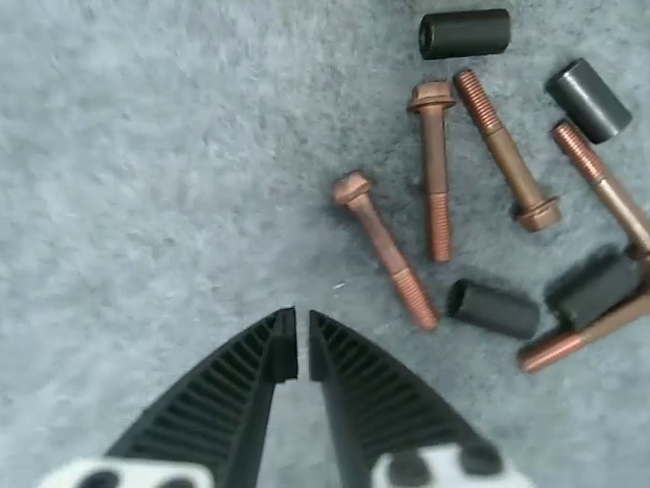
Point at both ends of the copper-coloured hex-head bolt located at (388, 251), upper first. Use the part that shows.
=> (345, 176) and (432, 328)
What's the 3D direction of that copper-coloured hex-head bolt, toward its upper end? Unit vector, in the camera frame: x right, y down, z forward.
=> (-0.51, -0.85, -0.13)
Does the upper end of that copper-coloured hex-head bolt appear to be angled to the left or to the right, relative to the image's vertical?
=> To the left
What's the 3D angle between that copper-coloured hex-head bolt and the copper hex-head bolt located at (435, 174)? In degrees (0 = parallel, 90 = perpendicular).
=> 25°
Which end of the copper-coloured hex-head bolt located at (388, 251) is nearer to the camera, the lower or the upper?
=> The upper end
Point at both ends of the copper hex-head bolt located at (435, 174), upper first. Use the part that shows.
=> (429, 83) and (441, 261)
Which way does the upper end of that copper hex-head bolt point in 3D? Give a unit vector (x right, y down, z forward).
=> (-0.09, -0.99, -0.08)
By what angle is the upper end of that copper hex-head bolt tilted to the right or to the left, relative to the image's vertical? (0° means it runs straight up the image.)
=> 4° to the left
